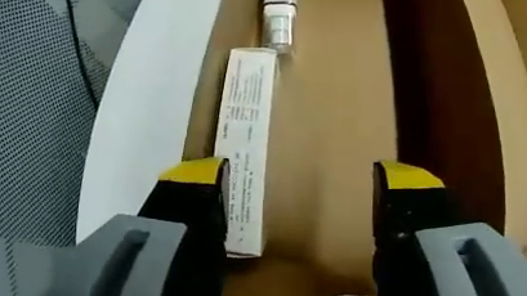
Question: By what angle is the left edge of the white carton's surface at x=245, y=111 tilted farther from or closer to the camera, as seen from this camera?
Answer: farther from the camera by 5°

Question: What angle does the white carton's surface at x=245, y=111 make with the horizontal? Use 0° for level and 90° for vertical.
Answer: 3°

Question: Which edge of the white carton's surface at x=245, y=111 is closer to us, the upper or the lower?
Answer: the lower edge

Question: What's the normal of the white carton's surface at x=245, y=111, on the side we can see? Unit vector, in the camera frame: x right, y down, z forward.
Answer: x=-0.03, y=-0.16, z=-0.99

